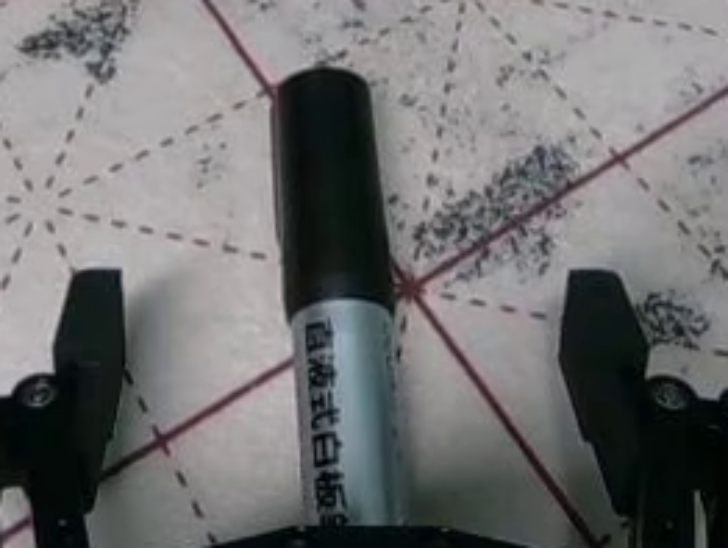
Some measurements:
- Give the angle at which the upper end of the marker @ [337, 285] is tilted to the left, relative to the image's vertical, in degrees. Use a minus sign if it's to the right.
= 4
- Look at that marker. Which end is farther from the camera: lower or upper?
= the upper end
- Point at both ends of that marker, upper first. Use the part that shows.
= [321, 68] and [355, 527]
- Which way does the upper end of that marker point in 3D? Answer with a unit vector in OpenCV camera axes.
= (-0.08, -0.92, 0.39)
